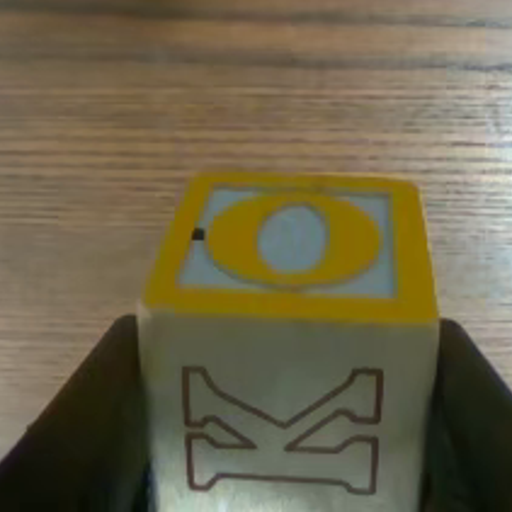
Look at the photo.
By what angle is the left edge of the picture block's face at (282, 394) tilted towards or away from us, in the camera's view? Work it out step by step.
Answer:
Normal (right, down, forward): [-0.07, 0.53, -0.84]
Result: Away by 3 degrees.
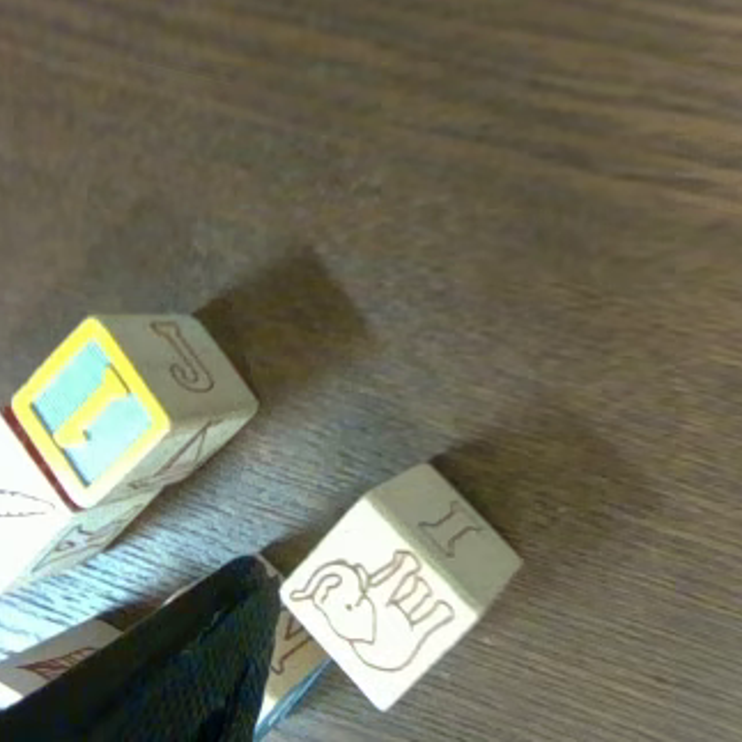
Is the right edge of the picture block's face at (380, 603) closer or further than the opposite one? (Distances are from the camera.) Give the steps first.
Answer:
Normal (right, down, forward): [-0.44, 0.09, -0.89]
Result: Closer.
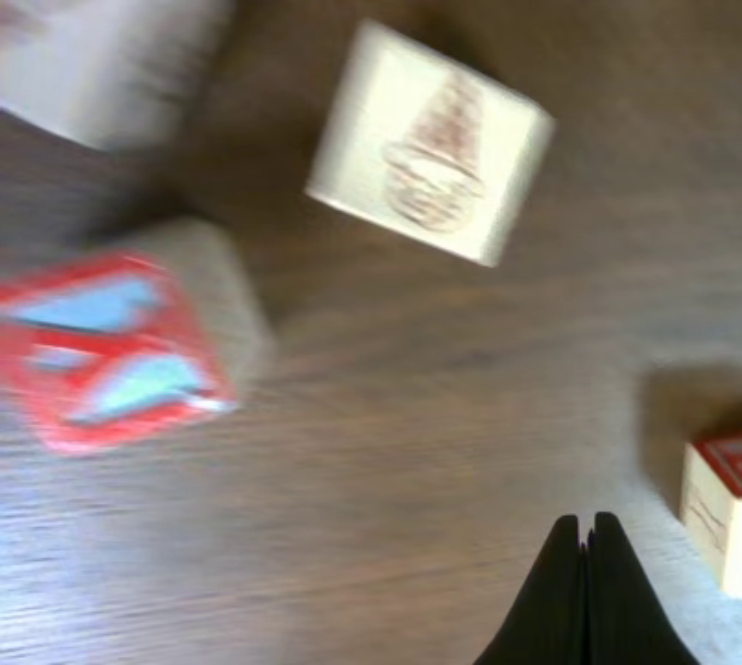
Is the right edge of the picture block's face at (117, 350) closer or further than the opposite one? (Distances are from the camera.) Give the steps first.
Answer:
Normal (right, down, forward): [-0.08, 0.32, -0.95]
Result: Closer.
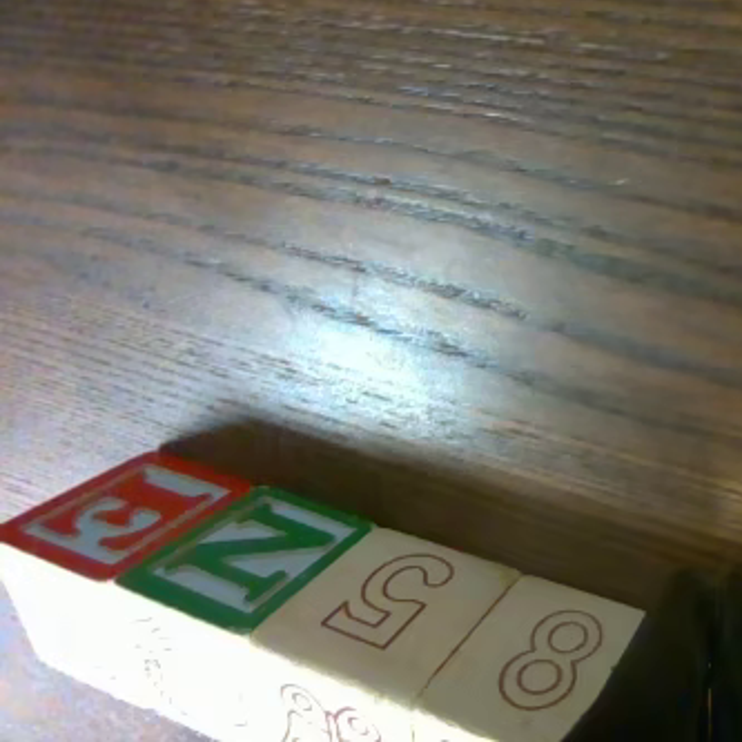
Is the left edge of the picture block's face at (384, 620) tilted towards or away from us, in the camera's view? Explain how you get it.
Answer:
Normal (right, down, forward): [-0.13, -0.88, -0.46]
Result: Away.
